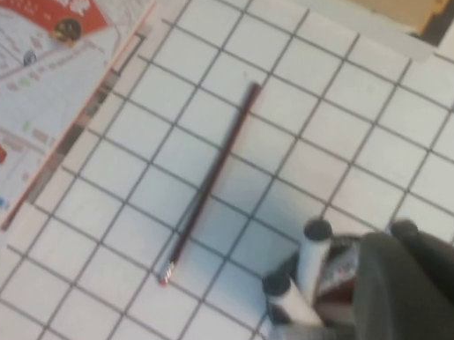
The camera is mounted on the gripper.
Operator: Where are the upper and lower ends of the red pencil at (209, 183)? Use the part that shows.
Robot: (257, 83) and (161, 284)
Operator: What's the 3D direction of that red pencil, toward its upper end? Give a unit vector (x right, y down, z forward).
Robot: x=0.42, y=-0.89, z=0.20
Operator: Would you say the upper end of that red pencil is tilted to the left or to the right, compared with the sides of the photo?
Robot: to the right
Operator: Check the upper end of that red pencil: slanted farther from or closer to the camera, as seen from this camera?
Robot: farther from the camera
